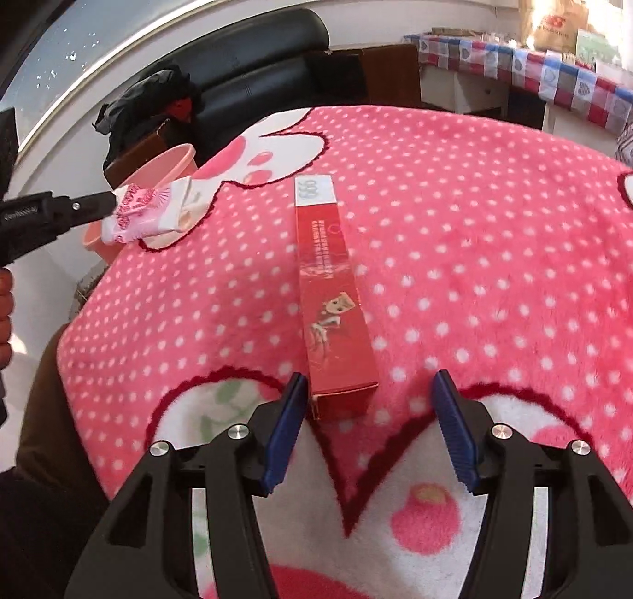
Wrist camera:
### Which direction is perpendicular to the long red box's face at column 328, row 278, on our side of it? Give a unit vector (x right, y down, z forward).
x=-0.10, y=-0.60, z=-0.80

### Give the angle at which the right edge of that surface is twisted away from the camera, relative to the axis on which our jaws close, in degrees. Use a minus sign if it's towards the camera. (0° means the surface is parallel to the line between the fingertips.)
2

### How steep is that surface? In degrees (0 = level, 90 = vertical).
11 degrees.

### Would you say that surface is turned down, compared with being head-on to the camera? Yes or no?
No.

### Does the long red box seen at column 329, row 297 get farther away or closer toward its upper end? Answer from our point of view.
Farther away.

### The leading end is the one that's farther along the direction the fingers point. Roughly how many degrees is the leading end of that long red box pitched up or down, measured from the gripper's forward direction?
40 degrees up.

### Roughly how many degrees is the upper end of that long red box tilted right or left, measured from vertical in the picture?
9 degrees left.

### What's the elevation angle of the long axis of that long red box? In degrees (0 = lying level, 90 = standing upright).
0 degrees.

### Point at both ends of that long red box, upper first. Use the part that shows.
column 313, row 175 and column 350, row 418

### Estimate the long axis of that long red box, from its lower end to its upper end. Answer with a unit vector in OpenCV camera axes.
x=-0.10, y=-0.79, z=0.60

